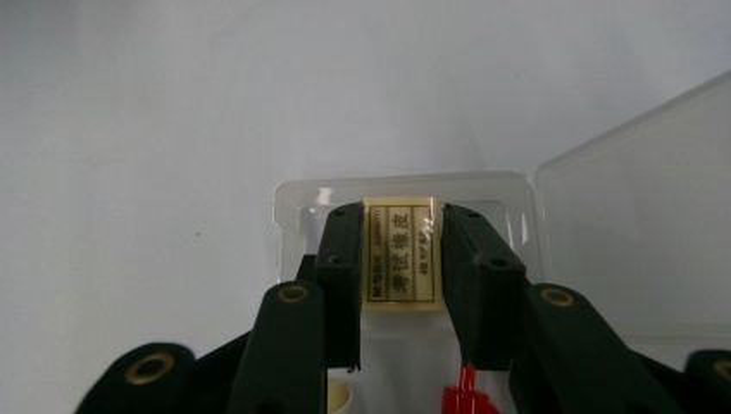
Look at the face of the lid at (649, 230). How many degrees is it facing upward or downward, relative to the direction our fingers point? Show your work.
Normal (right, down, forward): (-0.10, -0.30, -0.95)
Fingers: (-0.01, -0.31, 0.95)
Result: Up by 35°
